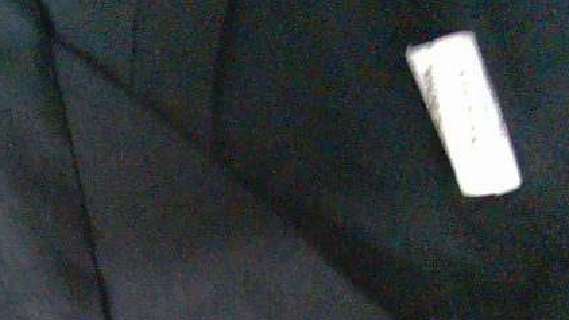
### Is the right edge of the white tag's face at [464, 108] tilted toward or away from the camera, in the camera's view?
Away.

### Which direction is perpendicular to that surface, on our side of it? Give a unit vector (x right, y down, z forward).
[0.09, -0.03, -1.00]

